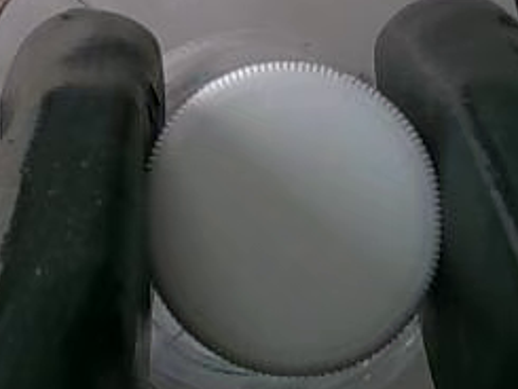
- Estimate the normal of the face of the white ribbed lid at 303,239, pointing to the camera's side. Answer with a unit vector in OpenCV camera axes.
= [-0.02, 0.00, -1.00]
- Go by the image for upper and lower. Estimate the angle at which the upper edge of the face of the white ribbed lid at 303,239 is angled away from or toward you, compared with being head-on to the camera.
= 3 degrees toward
